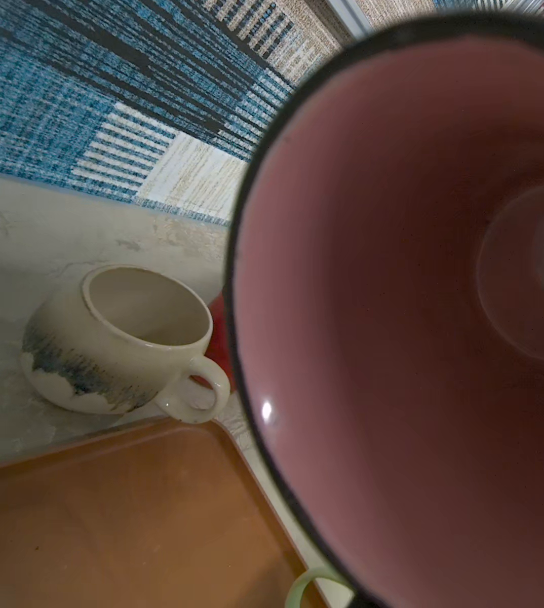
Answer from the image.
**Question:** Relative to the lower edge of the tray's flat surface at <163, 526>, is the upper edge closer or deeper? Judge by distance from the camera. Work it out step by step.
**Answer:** Normal (right, down, forward): (0.55, -0.66, -0.51)
Result: Deeper.

